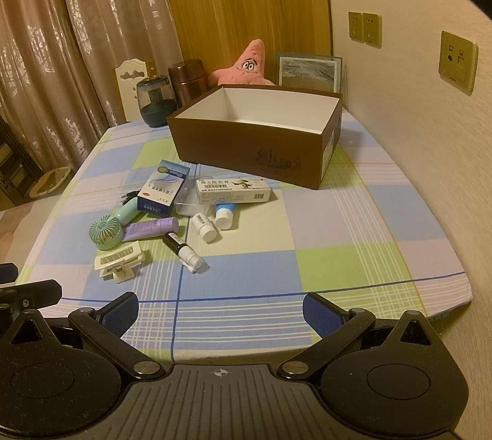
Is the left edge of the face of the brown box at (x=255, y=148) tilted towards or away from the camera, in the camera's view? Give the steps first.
Normal (right, down, forward): x=-0.46, y=0.68, z=-0.57
Result: away
